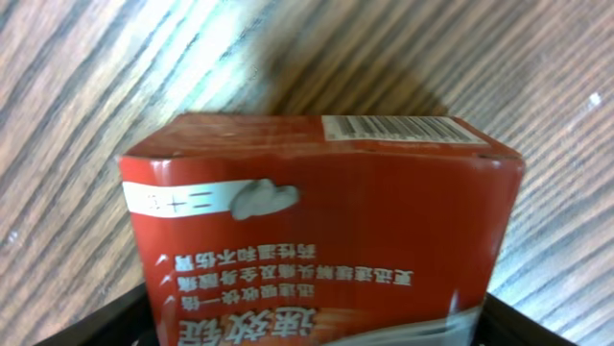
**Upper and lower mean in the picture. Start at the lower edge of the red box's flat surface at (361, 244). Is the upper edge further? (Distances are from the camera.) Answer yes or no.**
No

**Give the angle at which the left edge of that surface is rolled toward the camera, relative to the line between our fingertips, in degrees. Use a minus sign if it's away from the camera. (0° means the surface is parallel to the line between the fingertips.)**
-1

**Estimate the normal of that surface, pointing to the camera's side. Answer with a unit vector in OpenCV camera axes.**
[-0.02, 0.36, -0.93]

